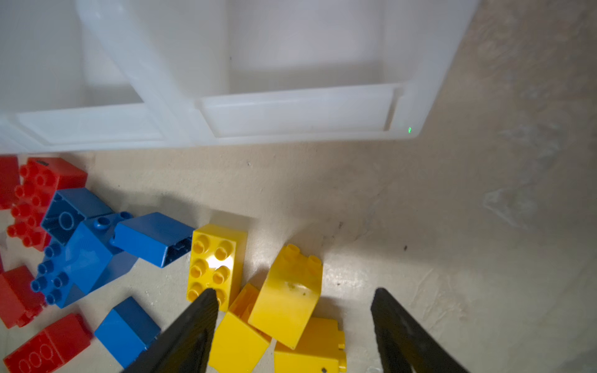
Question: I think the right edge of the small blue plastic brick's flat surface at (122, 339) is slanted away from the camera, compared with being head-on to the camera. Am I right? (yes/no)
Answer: no

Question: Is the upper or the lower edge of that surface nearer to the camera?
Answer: upper

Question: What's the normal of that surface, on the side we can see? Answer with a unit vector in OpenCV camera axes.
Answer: (-0.16, 0.08, -0.98)

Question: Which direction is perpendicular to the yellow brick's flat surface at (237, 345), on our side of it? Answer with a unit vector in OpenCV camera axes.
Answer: (-0.16, 0.07, -0.98)

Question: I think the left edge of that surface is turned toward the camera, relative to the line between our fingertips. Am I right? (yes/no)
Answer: no

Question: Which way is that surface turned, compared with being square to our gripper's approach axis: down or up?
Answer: up

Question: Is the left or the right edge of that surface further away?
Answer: left

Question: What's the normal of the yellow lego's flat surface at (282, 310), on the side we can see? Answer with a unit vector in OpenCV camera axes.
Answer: (-0.13, 0.08, -0.99)

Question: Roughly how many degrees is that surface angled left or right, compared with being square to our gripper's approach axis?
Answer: left by 9°

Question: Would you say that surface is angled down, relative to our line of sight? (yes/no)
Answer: yes

